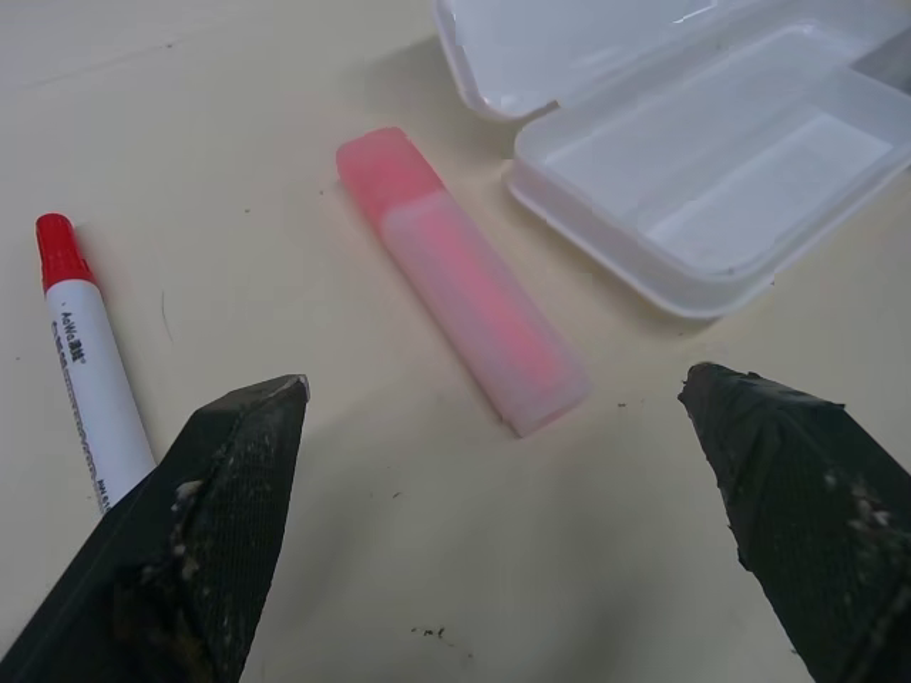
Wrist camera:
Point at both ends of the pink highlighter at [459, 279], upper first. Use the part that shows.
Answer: [357, 135] and [557, 417]
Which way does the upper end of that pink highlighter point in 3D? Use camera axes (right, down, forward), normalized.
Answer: (-0.51, -0.77, 0.37)
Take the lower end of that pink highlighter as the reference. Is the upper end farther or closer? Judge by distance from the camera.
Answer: Farther
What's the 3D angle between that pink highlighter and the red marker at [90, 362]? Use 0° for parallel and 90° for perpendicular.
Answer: 5 degrees
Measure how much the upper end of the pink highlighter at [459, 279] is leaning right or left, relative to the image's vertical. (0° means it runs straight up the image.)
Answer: 35 degrees left
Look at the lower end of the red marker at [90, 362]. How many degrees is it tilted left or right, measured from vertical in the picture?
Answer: 15 degrees right
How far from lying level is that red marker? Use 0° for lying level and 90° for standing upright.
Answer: 0 degrees
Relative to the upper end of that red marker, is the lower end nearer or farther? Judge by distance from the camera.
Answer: Nearer
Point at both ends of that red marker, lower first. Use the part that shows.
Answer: [129, 504] and [50, 214]
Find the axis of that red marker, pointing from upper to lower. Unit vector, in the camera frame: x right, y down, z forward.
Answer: (0.50, 0.74, -0.45)
